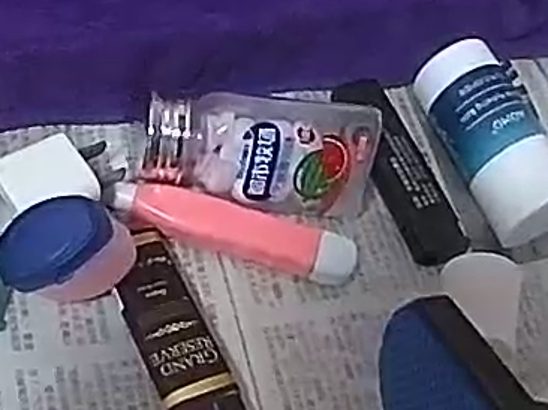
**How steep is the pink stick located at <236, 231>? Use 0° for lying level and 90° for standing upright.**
1°

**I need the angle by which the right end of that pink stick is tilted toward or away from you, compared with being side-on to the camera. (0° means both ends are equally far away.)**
away from me by 3°

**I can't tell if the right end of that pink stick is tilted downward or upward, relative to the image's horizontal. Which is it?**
downward

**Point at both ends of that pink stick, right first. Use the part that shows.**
<355, 267> and <116, 193>

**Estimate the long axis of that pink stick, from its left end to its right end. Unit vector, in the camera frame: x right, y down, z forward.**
x=0.95, y=0.30, z=0.09

